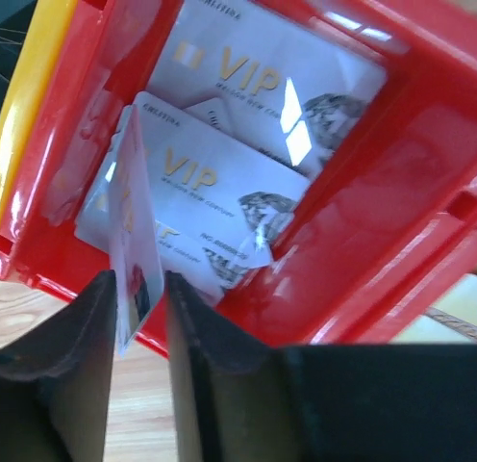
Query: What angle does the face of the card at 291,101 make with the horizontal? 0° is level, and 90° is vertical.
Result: 6 degrees.
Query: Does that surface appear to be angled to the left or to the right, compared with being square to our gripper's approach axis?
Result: Left.
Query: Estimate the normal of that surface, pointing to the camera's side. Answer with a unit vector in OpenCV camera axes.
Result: [0.04, 0.44, -0.89]
